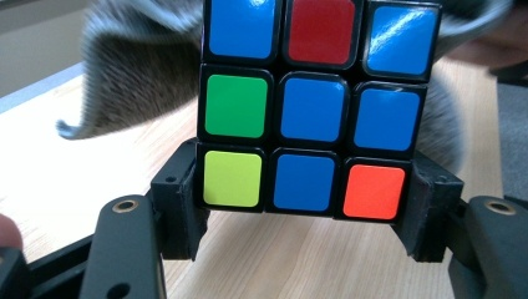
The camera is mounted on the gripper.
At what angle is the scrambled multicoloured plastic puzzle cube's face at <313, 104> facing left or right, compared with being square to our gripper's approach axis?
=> 1° left.
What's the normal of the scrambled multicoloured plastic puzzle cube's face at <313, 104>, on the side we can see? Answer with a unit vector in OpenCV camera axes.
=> x=-0.02, y=0.23, z=-0.97
